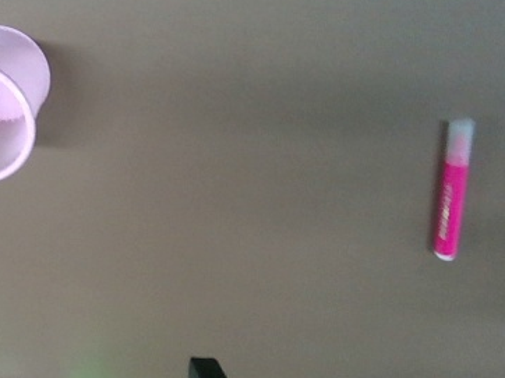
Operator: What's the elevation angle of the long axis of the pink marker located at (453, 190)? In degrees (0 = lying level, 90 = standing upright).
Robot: 2 degrees
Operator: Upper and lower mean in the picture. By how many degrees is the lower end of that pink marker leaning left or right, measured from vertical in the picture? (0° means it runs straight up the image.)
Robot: left by 8 degrees
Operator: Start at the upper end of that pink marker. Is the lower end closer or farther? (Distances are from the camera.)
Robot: farther
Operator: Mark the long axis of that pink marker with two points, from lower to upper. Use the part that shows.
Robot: (443, 260) and (462, 119)
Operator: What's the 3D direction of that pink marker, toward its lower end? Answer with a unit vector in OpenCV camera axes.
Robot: (0.05, 0.86, 0.51)
